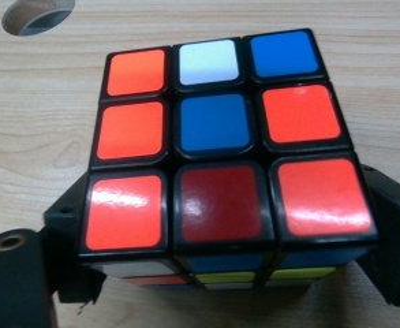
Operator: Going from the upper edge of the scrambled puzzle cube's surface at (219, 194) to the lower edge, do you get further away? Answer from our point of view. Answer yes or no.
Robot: No.
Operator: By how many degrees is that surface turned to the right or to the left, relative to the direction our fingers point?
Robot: To the left by 10 degrees.
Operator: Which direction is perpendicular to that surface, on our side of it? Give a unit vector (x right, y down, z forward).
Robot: [-0.12, -0.45, -0.88]
